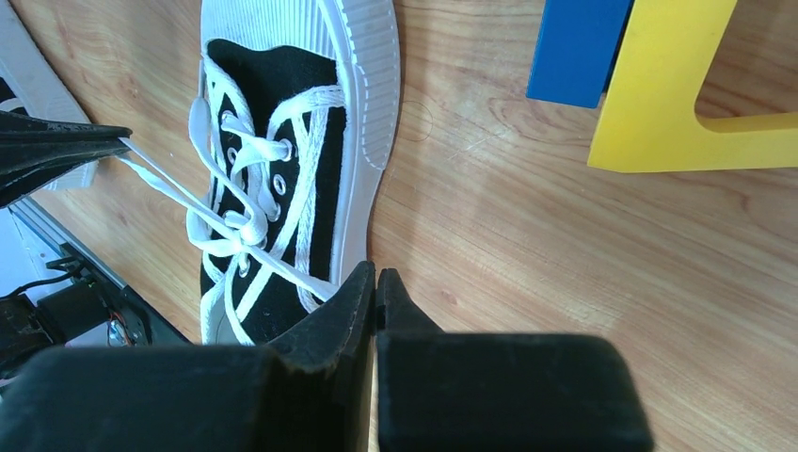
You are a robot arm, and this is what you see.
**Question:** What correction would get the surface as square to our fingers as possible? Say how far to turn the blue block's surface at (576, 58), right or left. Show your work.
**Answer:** Normal (right, down, forward): [-0.47, 0.41, -0.78]
Fingers: [0.00, -0.77, 0.64]
Result: Turn it 30 degrees right.

